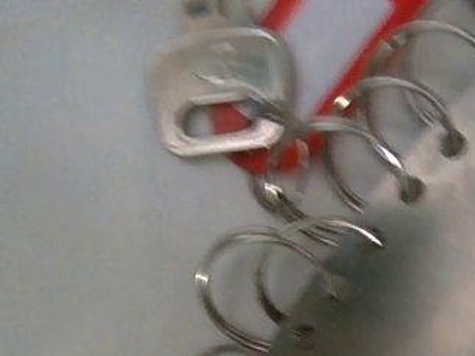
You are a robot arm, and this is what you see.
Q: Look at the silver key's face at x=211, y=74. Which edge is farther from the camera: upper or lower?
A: Upper.
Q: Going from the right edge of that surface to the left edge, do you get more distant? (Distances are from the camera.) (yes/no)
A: Yes.
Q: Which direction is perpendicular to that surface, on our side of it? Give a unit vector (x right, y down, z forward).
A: [-0.24, -0.20, -0.95]
